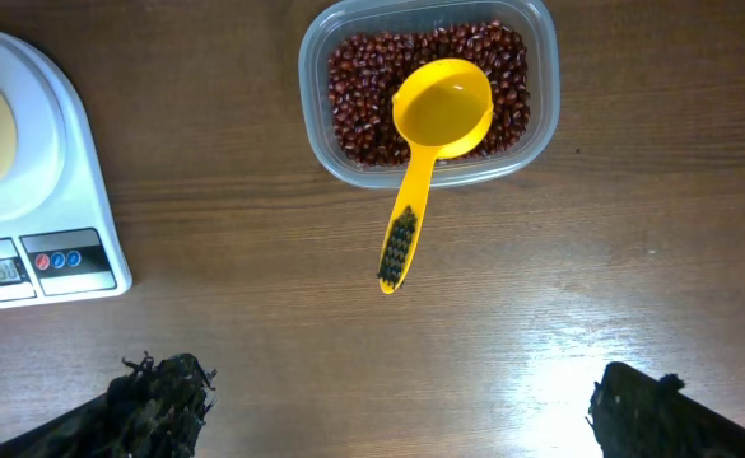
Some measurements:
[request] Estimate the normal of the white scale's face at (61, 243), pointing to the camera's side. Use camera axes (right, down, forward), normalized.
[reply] x=-0.10, y=0.28, z=-0.96
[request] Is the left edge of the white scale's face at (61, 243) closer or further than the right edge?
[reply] Further.
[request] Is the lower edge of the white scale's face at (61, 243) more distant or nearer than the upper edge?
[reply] More distant.
